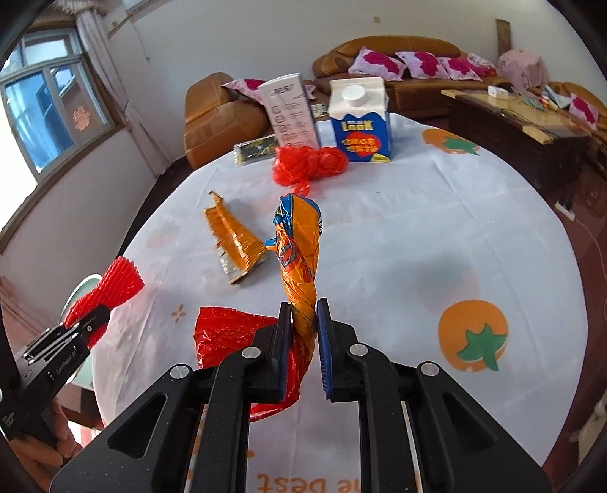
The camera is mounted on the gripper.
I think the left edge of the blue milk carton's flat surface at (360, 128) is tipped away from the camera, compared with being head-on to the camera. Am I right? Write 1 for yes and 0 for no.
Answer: 1
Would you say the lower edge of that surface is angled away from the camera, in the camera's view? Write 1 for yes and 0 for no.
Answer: 1
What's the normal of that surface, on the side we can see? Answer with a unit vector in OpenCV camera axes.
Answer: (-0.34, 0.74, -0.58)
